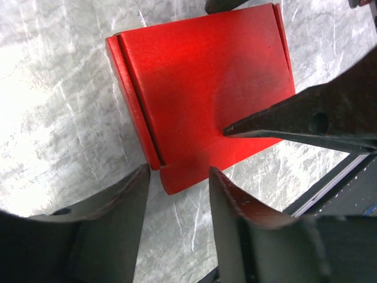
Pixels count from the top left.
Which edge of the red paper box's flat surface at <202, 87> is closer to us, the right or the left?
left
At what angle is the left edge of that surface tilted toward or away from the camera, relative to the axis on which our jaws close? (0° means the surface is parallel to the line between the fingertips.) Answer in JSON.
{"direction": "toward", "degrees": 25}
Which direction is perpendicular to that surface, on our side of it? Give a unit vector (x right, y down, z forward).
[0.43, 0.07, -0.90]
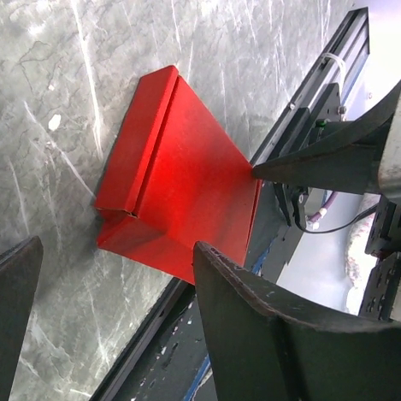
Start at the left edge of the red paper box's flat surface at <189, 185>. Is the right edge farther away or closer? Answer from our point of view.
farther away
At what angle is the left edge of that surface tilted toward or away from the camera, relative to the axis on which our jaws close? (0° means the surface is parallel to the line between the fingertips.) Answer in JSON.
{"direction": "toward", "degrees": 47}
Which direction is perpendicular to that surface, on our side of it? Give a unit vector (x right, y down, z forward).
[0.85, 0.01, -0.52]
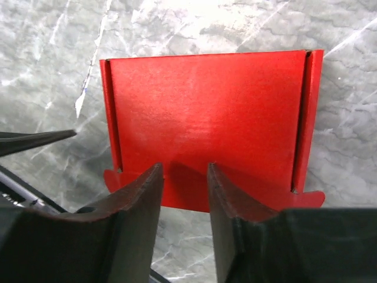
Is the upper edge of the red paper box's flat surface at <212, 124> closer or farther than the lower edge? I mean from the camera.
closer
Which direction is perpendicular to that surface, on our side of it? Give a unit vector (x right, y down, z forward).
[-0.28, 0.31, -0.91]
